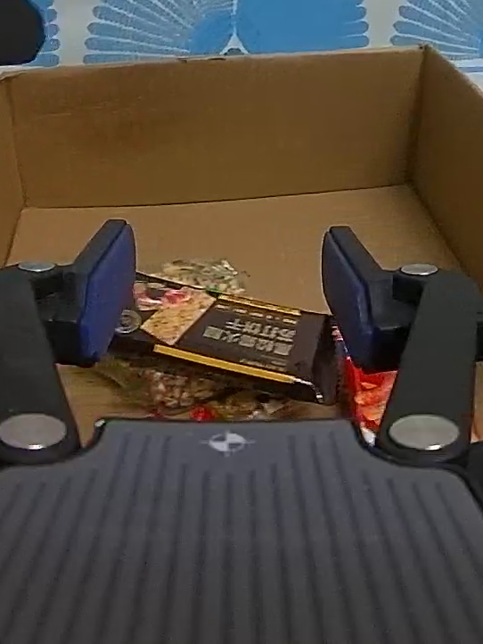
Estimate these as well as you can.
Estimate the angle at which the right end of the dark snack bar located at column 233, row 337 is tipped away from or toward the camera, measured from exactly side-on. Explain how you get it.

Ends: right column 342, row 367; left column 125, row 303
Axis, left to right (right, down, forward): (0.95, 0.28, -0.12)
Result: 7 degrees toward the camera

